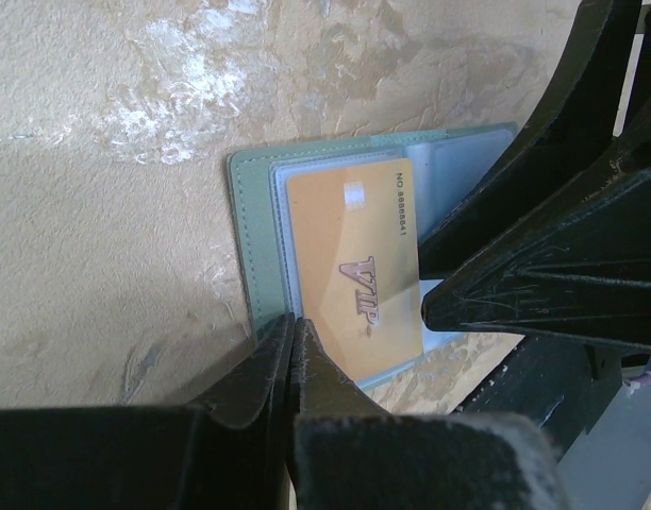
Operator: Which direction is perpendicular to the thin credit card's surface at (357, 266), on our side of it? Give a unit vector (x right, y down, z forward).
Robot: (0.47, 0.18, -0.87)
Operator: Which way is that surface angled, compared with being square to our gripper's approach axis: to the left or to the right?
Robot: right
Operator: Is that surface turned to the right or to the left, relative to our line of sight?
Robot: right
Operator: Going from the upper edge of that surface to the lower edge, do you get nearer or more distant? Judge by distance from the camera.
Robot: more distant
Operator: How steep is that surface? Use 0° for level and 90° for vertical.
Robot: 8°
